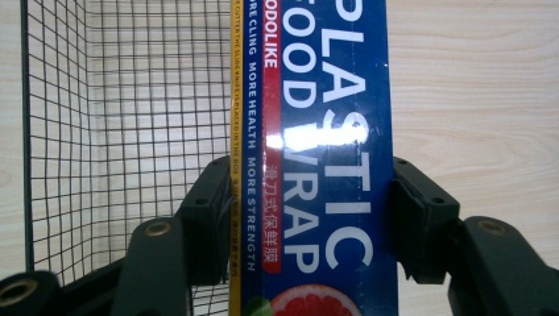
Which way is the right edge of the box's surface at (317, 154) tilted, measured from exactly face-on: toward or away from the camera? Away from the camera
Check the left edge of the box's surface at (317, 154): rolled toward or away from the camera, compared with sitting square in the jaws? Toward the camera
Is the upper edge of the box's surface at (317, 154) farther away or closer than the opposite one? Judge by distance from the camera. Farther away
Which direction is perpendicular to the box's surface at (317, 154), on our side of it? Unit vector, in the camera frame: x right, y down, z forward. (0.16, -0.16, -0.97)
